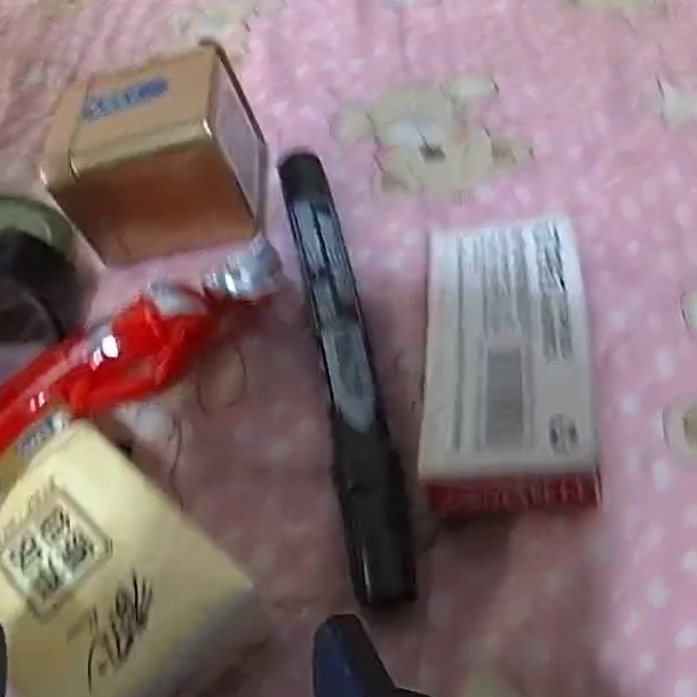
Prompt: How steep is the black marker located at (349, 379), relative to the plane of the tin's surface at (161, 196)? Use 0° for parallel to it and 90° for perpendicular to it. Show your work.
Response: Ends: lower (392, 610); upper (292, 152)
Axis, upper to lower (right, down, forward): [0.19, 0.82, -0.54]
Other normal: [0.04, 0.81, -0.58]
Result: 82°

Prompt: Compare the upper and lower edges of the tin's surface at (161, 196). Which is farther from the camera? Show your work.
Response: Normal (right, down, forward): [0.04, 0.81, -0.58]
Result: the lower edge

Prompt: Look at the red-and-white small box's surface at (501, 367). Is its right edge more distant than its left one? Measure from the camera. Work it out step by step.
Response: Normal (right, down, forward): [-0.36, -0.60, -0.71]
Result: no

